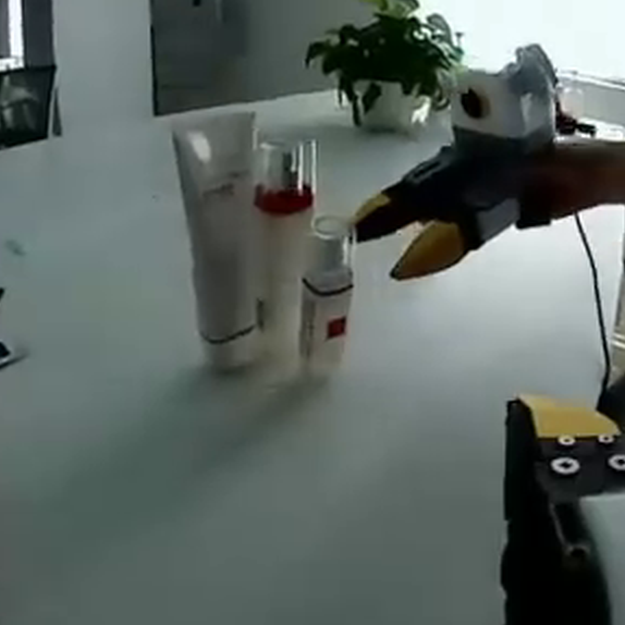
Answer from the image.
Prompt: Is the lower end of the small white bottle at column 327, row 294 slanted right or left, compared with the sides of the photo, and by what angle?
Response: 4 degrees left

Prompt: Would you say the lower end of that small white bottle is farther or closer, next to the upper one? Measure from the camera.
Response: Farther

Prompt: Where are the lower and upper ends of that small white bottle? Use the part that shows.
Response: column 321, row 372 and column 332, row 216

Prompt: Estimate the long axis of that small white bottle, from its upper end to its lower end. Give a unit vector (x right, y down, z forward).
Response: x=-0.05, y=0.87, z=0.48

